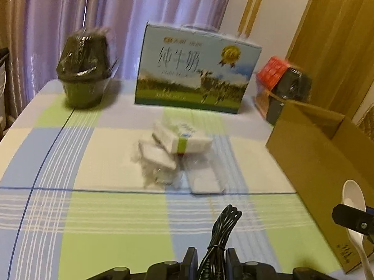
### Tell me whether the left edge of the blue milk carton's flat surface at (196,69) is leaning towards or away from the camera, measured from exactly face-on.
Towards

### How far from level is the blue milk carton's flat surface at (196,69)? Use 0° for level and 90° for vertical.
90 degrees

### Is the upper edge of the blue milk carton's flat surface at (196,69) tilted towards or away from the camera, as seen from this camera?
Towards

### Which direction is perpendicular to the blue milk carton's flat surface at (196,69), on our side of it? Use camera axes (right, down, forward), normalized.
[0.15, 0.57, -0.81]

